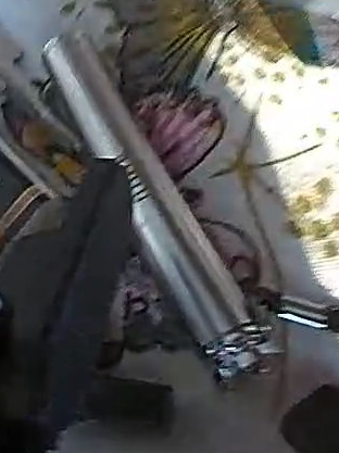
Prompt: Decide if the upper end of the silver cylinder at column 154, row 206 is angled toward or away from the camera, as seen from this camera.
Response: Away from the camera.

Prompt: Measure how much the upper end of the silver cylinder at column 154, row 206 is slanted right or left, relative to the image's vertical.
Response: Left by 30 deg.

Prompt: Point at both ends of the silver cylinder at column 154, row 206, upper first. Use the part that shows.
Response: column 63, row 34 and column 254, row 372

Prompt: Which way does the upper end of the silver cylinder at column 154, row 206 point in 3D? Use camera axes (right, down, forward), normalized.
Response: [-0.44, -0.79, 0.43]

